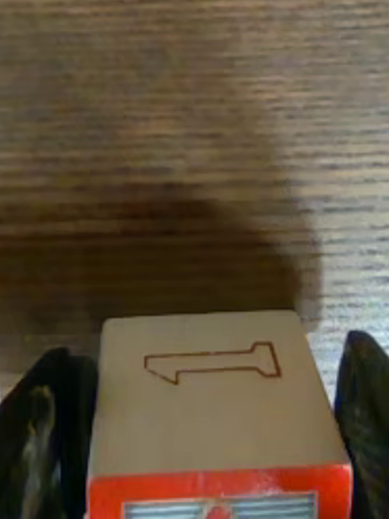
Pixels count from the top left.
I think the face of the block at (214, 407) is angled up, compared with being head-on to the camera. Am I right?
yes
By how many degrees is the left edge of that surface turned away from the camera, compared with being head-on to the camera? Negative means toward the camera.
-2
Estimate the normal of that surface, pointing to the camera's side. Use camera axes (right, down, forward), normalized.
[0.00, -0.88, -0.47]
